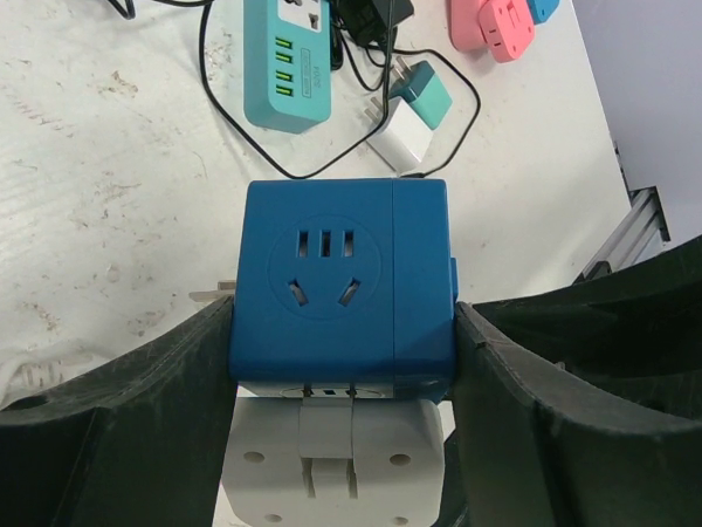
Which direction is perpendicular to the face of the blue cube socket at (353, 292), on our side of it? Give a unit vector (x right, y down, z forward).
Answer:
(-0.07, -0.38, -0.92)
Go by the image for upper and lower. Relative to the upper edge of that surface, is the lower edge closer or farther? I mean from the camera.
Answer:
closer
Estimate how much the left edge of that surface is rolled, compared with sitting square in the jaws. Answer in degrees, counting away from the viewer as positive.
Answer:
2
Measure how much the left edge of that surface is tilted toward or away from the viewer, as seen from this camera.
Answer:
away by 4°
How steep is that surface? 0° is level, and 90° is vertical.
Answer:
46°
